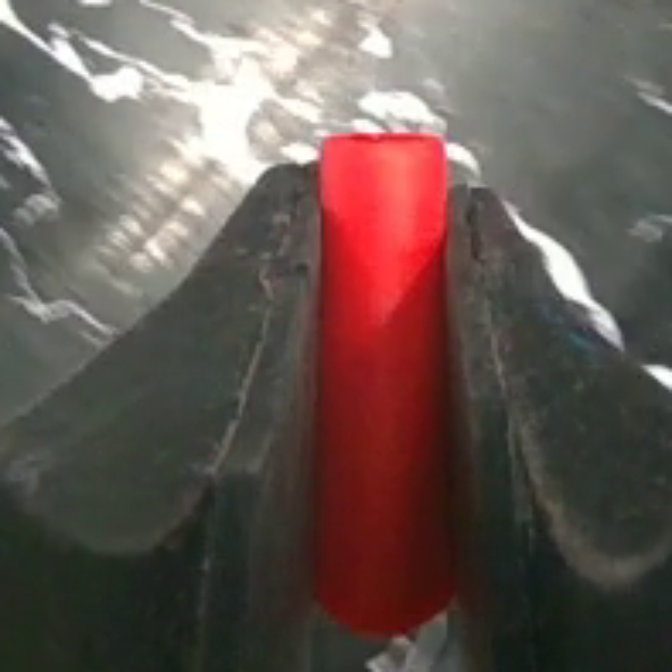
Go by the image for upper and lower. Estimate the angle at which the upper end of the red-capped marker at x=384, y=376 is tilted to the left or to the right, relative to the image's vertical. 0 degrees.
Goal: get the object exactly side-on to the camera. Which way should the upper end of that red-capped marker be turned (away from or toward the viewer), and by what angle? Turn it 1 degree away from the viewer.
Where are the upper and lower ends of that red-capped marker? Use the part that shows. x=382, y=135 and x=386, y=633
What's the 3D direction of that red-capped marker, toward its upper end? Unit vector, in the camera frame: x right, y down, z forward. x=-0.01, y=-1.00, z=0.00
